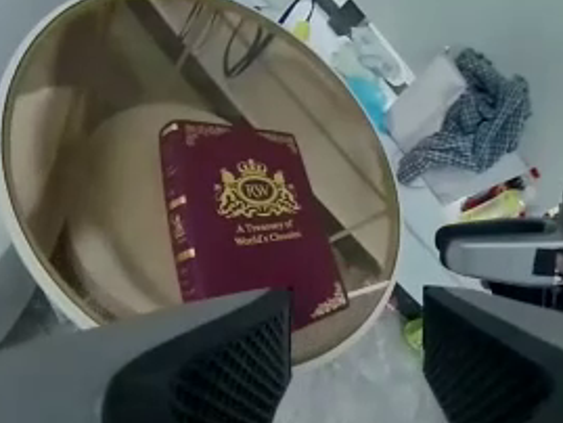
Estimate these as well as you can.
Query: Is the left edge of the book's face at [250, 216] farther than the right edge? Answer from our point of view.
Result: No
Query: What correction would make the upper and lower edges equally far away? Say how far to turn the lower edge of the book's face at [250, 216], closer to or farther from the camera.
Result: Turn it farther from the camera by 16 degrees
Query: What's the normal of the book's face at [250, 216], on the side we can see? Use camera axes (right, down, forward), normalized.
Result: (0.46, -0.28, -0.84)
